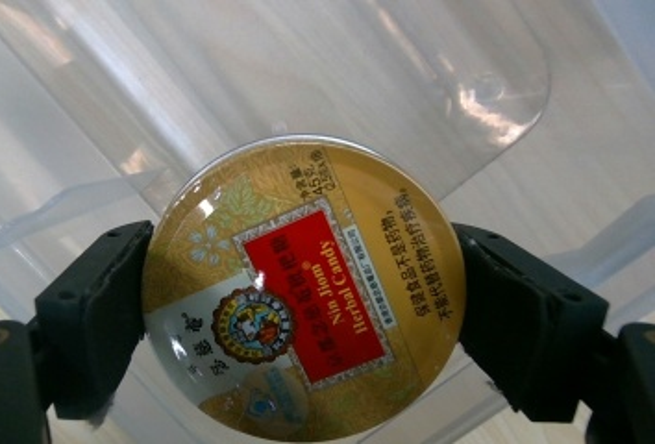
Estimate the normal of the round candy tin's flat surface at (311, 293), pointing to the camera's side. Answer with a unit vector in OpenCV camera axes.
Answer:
x=0.14, y=0.21, z=-0.97
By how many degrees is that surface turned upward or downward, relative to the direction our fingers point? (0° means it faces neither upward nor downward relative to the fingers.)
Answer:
Upward by 6°
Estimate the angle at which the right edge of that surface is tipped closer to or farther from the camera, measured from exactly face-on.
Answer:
Farther from the camera by 6°
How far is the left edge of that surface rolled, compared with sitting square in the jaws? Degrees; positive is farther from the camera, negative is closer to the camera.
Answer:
1
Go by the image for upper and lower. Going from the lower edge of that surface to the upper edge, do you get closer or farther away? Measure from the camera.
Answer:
Closer
